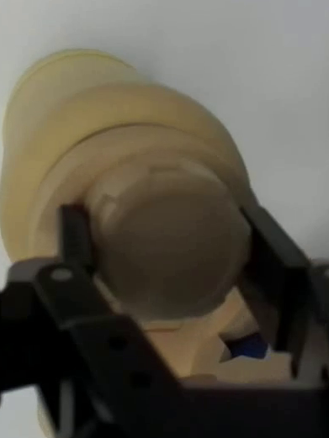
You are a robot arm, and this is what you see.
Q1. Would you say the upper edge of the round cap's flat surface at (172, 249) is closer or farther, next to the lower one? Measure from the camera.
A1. Closer

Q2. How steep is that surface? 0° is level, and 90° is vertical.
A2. 4 degrees

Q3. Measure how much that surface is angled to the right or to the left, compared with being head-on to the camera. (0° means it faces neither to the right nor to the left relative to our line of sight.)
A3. To the right by 12 degrees

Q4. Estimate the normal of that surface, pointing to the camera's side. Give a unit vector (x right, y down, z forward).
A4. [0.19, 0.26, -0.95]

